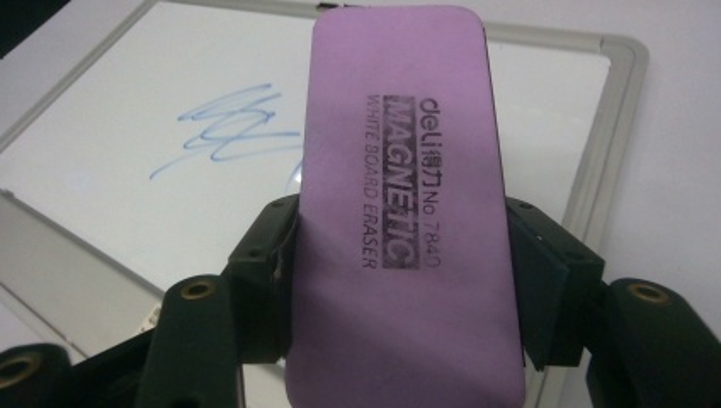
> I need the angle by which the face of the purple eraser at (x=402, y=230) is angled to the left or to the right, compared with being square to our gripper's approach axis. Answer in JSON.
{"direction": "left", "degrees": 4}
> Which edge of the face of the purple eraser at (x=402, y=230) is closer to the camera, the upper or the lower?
The lower edge.
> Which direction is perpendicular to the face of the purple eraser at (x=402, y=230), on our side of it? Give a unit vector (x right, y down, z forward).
x=-0.05, y=-0.27, z=-0.96
